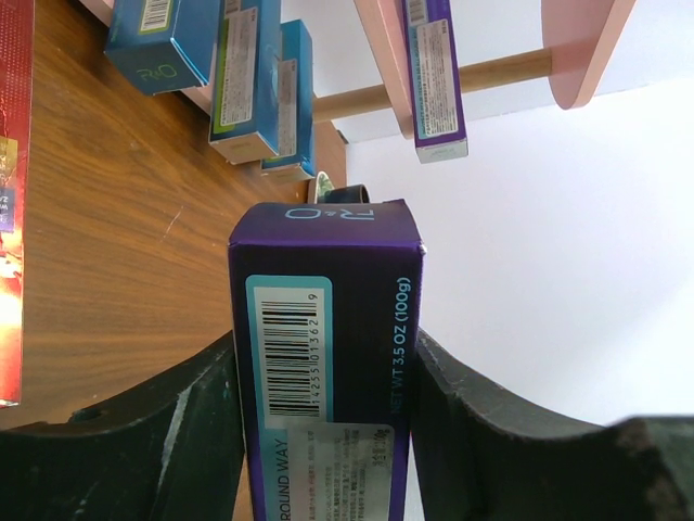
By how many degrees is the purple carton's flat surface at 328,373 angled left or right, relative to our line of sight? Left by 5 degrees.
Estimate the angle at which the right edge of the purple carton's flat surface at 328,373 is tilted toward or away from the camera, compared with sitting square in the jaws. Toward the camera by 1 degree.
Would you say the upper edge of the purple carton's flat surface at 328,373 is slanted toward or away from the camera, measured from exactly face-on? Toward the camera.
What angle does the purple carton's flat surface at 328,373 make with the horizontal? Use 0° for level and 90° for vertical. 79 degrees.
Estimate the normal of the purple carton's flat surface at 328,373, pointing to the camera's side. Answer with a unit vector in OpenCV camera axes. [-0.03, 0.35, -0.94]
